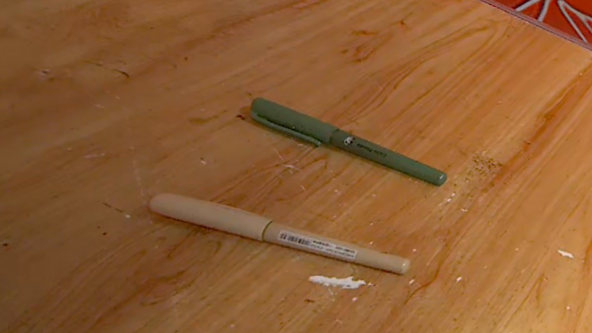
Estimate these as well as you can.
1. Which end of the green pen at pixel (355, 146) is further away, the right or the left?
the left end
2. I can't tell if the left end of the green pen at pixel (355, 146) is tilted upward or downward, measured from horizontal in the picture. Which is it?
upward
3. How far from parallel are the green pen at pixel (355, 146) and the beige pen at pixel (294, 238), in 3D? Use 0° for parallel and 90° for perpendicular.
5 degrees
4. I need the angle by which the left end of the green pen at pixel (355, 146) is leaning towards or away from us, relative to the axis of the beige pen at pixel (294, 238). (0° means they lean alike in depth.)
away from us by 4 degrees
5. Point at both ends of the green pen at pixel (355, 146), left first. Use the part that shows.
(249, 107) and (445, 179)
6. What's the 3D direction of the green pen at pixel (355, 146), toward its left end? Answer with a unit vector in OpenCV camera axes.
[-0.83, -0.37, 0.42]
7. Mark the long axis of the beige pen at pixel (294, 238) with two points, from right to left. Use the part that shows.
(408, 268) and (152, 199)
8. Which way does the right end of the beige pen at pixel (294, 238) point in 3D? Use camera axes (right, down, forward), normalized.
[0.87, 0.33, -0.36]
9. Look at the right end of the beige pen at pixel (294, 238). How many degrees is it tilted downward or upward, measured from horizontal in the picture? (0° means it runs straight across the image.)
downward by 15 degrees
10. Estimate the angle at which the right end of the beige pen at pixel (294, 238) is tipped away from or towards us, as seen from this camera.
towards us by 20 degrees
